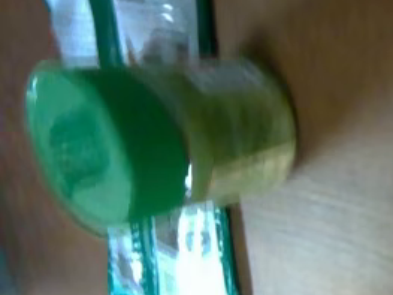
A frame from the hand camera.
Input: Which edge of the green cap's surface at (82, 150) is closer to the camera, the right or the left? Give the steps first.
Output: Normal (right, down, forward): [-0.81, 0.22, -0.54]
Result: the right edge
